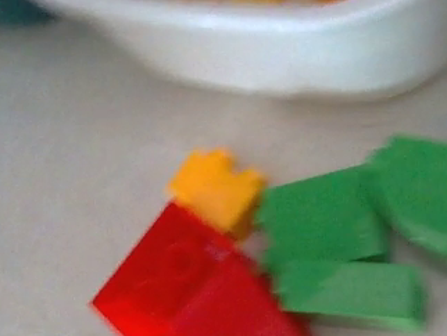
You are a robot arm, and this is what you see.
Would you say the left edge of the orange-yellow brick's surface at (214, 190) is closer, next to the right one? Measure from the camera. no
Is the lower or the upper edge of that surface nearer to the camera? lower
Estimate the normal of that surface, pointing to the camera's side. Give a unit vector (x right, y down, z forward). x=-0.39, y=-0.44, z=-0.81
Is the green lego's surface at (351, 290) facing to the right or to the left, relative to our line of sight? left
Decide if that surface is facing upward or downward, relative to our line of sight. up
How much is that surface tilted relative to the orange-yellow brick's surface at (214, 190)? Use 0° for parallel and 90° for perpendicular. 3 degrees
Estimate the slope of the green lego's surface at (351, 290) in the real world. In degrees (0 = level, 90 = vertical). 2 degrees
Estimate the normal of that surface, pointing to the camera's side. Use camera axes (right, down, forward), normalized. x=-0.43, y=-0.39, z=-0.81
